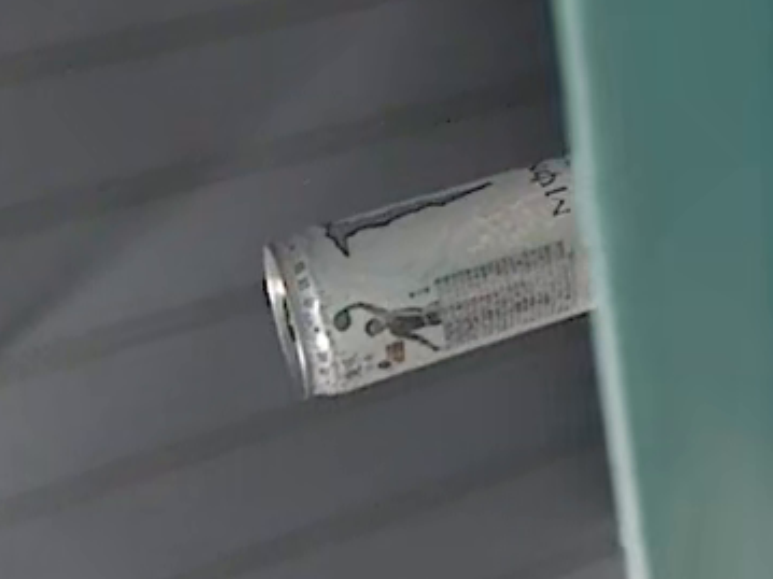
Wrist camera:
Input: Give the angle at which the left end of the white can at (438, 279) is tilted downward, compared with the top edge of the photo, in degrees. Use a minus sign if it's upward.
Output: 18
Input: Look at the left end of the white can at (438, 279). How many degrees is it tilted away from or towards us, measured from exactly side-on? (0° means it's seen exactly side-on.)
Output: Towards us by 14°.
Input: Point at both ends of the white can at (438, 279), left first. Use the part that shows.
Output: (277, 330) and (591, 230)
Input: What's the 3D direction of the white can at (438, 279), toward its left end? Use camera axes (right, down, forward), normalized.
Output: x=-0.94, y=0.27, z=-0.20
